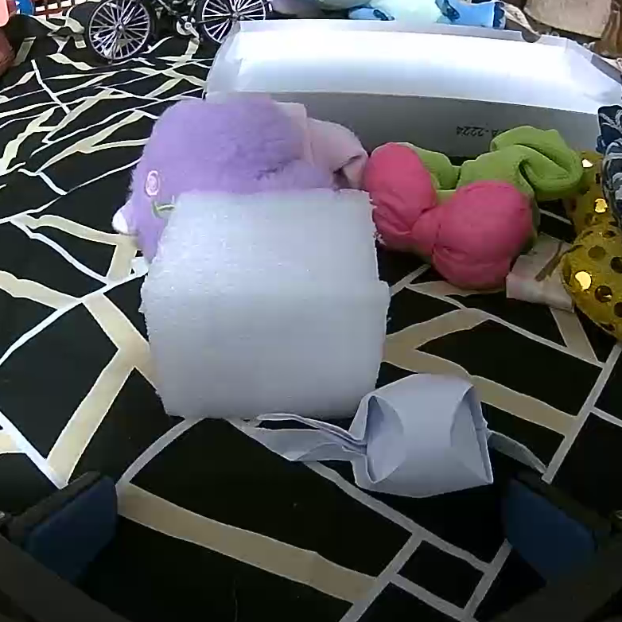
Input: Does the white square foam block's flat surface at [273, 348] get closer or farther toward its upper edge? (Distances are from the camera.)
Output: closer
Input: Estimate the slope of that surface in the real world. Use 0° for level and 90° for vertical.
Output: 84 deg
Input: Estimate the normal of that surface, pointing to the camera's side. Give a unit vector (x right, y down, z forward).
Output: [0.01, 0.56, -0.83]
